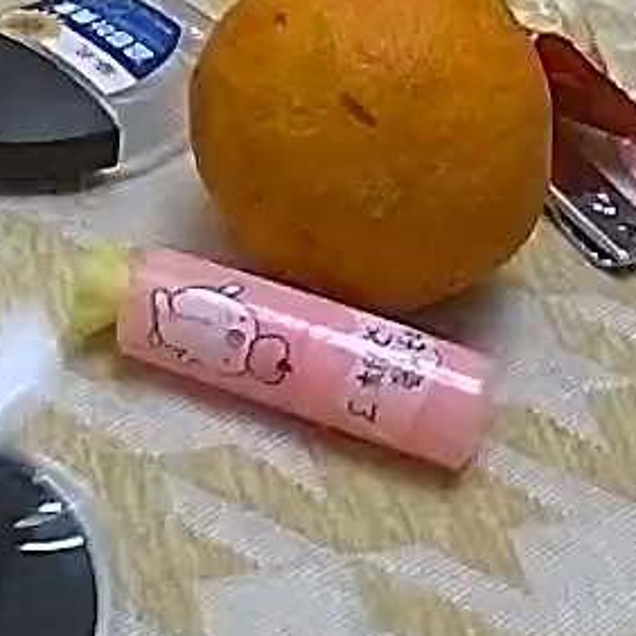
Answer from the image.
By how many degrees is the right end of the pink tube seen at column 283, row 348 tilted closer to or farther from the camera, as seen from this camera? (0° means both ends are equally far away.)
8 degrees closer to the camera
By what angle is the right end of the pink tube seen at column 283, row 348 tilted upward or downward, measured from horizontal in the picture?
20 degrees downward
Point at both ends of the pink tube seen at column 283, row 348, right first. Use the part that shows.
column 485, row 423 and column 79, row 276
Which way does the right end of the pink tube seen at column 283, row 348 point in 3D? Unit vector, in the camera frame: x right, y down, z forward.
x=0.94, y=0.33, z=-0.12
